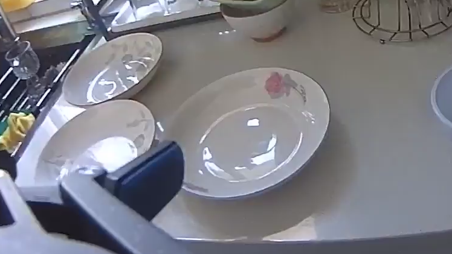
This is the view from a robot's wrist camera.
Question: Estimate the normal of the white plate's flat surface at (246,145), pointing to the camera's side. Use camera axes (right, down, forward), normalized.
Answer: x=-0.33, y=-0.68, z=-0.65

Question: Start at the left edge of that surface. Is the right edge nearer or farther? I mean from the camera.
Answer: Nearer

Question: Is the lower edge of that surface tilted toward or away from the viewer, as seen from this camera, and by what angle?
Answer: 43 degrees toward

